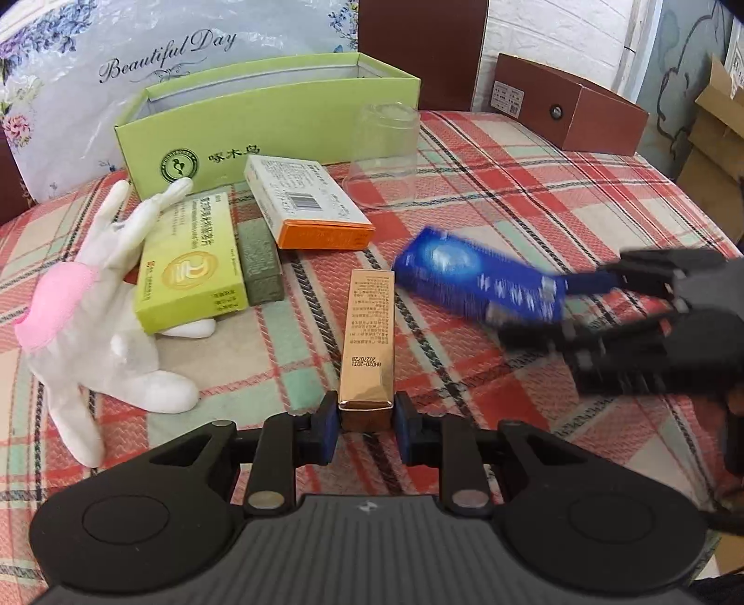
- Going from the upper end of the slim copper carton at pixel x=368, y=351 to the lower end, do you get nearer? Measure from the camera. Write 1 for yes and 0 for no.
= 1
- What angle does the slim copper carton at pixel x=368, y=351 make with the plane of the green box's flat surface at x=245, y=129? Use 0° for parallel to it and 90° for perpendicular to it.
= 66 degrees
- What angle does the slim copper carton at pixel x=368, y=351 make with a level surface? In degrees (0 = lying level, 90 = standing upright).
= 0 degrees
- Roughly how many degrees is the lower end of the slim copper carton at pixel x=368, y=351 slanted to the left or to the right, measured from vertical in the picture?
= 2 degrees to the left
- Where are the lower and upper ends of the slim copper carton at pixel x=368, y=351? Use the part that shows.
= x=365, y=432 and x=370, y=269
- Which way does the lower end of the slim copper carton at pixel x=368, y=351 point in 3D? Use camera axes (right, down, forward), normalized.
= [-0.02, 0.76, -0.65]
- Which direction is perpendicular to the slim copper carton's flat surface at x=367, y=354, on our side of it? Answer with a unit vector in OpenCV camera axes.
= [0.02, -0.65, -0.76]
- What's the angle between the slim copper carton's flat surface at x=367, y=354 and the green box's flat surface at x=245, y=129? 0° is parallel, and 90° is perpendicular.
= 87 degrees
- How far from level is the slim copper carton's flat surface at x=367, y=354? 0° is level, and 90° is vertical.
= 4 degrees
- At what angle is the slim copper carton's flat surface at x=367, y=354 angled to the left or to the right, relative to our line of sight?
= 0 degrees
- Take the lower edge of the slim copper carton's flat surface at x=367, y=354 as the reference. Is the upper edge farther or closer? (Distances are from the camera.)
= farther
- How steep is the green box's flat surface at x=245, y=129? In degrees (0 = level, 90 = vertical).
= 88 degrees
